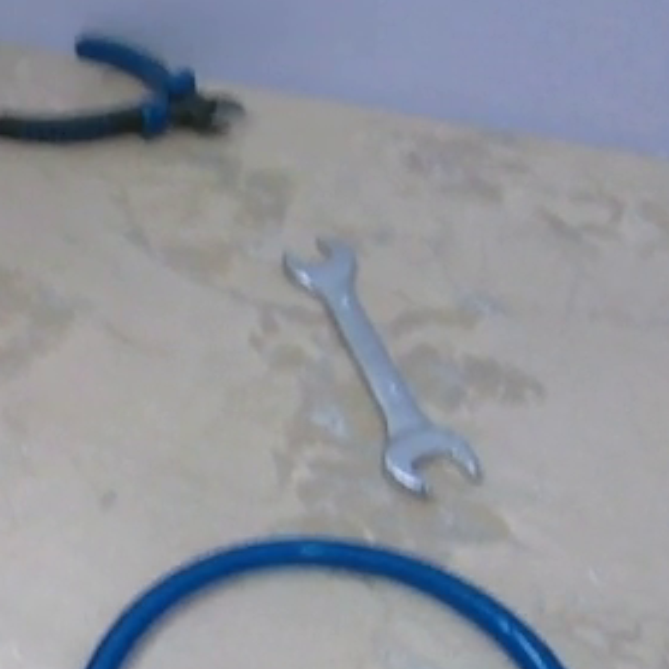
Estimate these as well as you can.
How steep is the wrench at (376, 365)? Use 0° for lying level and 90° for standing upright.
0°

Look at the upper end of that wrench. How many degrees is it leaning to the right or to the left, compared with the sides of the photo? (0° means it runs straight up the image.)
Left by 27°

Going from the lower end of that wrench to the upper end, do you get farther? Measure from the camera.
Yes

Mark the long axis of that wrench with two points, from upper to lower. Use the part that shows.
(311, 241) and (442, 493)

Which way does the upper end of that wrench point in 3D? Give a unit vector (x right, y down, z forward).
x=-0.31, y=-0.67, z=0.68

